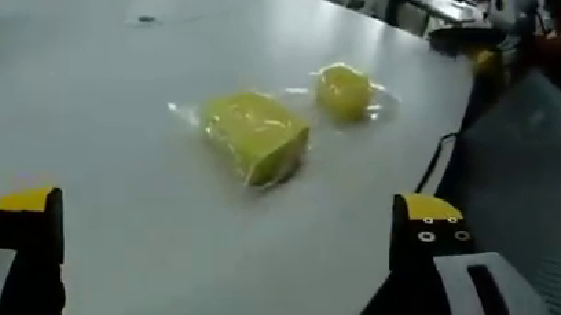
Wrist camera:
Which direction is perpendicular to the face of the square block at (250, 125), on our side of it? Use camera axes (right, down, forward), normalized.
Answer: (0.24, -0.67, -0.70)
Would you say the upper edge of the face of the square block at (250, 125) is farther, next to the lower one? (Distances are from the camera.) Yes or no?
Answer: Yes.
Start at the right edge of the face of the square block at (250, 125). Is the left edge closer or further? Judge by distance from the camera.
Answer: Closer.
